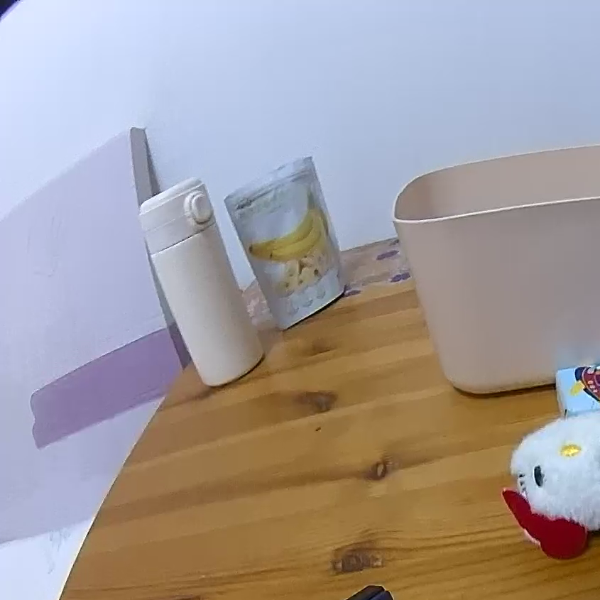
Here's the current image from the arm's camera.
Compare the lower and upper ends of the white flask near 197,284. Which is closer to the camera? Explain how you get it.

Ends: upper 163,191; lower 238,376
Axis, lower to upper (right, down, forward): (-0.35, -0.88, -0.33)
Result: upper

